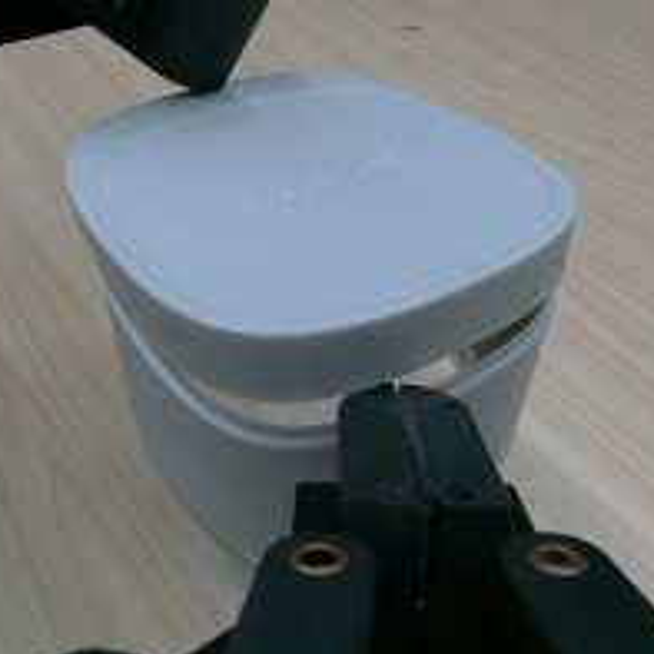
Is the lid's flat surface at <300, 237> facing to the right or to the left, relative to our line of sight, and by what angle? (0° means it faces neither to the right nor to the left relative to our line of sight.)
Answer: 2° left
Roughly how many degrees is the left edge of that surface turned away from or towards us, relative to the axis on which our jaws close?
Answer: 0°
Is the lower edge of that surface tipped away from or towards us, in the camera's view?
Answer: towards
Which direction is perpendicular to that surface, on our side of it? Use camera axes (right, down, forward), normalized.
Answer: x=0.00, y=-0.72, z=-0.69
